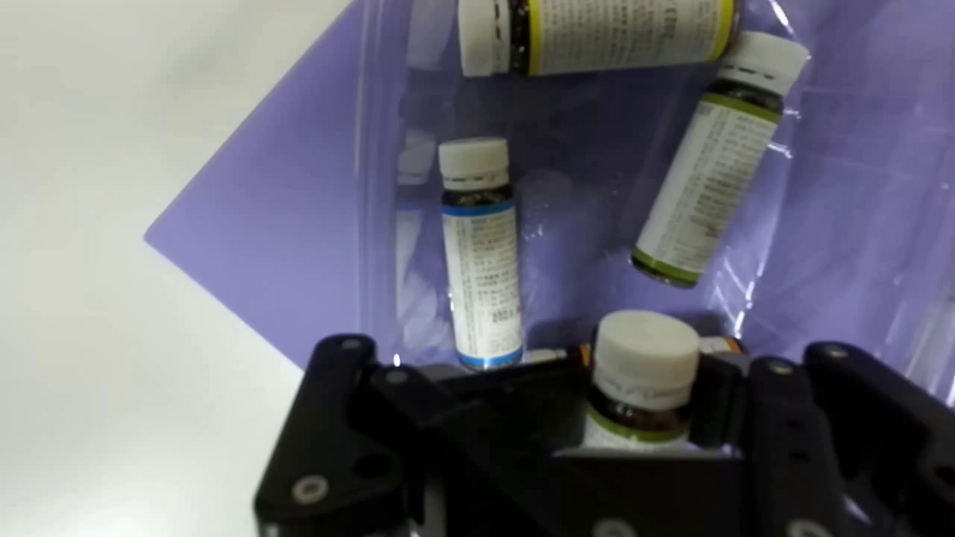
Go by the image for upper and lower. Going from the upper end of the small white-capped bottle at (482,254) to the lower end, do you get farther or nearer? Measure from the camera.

Farther

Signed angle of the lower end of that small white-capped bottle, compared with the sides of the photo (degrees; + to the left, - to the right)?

-4

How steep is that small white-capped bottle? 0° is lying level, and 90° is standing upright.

1 deg

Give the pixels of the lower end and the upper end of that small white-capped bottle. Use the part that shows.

(489,369) and (474,138)

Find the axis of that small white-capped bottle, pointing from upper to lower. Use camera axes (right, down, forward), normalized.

[0.07, 0.95, 0.31]

